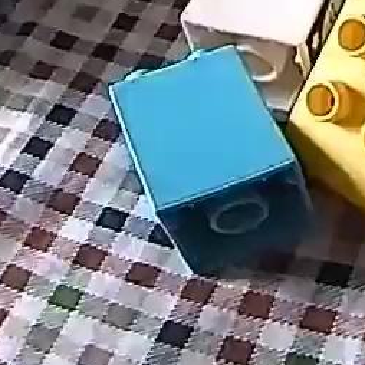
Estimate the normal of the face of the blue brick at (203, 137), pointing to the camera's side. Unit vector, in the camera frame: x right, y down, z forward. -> (-0.26, -0.51, -0.82)
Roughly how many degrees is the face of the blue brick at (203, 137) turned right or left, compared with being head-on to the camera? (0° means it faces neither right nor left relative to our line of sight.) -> 17° left
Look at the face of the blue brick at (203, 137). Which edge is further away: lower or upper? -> The upper edge
